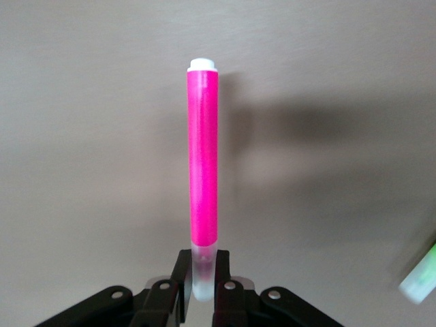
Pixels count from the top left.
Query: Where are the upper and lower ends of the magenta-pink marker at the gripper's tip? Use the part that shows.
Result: <201, 58> and <204, 300>
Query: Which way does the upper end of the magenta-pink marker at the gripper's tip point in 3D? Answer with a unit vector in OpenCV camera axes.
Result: [0.00, -0.96, -0.27]
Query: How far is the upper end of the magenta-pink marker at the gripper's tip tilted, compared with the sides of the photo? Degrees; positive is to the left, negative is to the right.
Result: 1
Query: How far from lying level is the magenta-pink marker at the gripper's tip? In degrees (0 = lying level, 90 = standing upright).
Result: 6 degrees.
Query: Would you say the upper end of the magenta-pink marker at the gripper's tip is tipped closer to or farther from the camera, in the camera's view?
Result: Closer.
